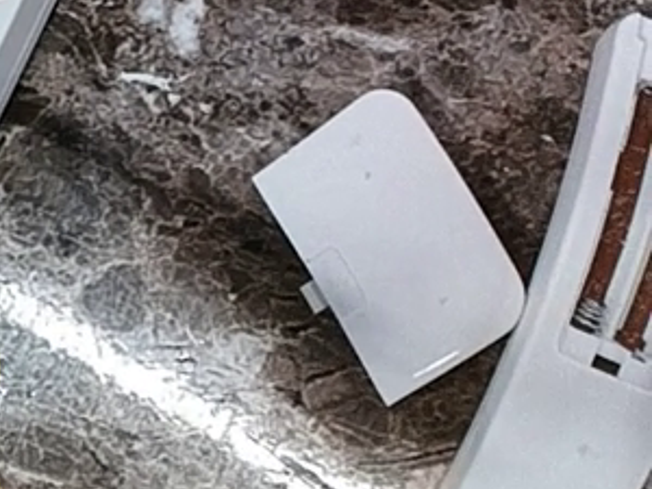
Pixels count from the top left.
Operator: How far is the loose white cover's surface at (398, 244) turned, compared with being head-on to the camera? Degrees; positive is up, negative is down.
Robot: -4
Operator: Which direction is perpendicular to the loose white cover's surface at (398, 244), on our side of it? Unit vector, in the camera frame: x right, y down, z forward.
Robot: x=-0.09, y=0.06, z=-0.99
